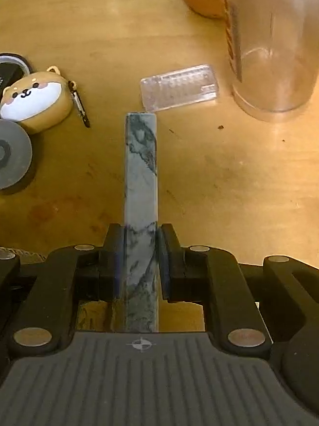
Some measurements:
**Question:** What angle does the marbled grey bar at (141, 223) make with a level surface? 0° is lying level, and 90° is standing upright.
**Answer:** 10 deg.

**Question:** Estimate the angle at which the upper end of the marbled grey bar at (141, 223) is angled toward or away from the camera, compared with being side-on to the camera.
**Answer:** Away by 7 deg.

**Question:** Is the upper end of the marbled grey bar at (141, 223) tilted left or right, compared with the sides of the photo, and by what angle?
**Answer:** Right by 1 deg.

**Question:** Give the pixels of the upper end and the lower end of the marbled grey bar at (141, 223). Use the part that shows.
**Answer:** (142, 113) and (139, 332)

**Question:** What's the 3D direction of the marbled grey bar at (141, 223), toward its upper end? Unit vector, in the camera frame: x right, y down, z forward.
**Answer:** (0.00, -0.99, 0.14)

